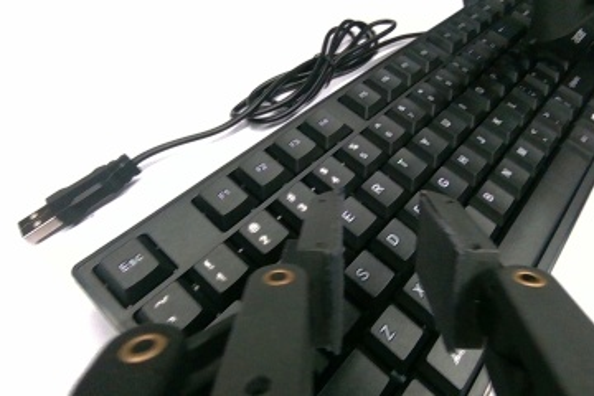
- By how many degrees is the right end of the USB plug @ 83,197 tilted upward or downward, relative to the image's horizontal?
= 33 degrees upward.
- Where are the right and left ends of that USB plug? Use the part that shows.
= 134,163 and 22,236
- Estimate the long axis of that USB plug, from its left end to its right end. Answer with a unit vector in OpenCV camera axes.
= [0.71, -0.63, 0.33]
